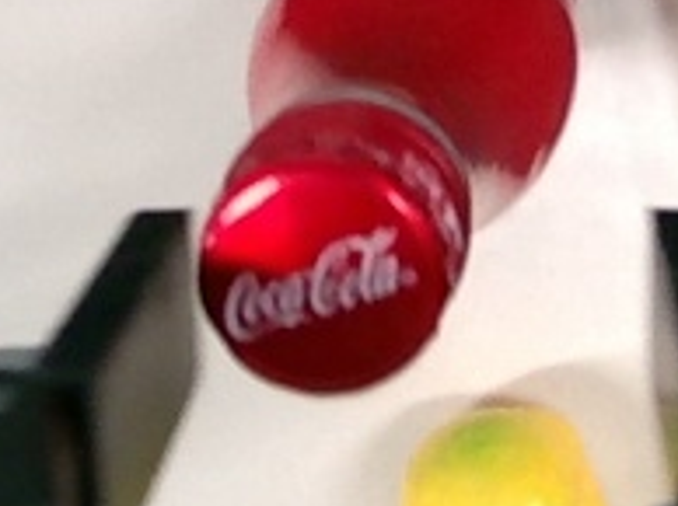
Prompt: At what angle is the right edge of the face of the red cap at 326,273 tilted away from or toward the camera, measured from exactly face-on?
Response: Toward by 5 degrees

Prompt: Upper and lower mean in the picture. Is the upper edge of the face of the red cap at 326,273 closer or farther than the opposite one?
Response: Closer

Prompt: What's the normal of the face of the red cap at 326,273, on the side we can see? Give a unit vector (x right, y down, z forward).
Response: [-0.07, 0.34, -0.94]

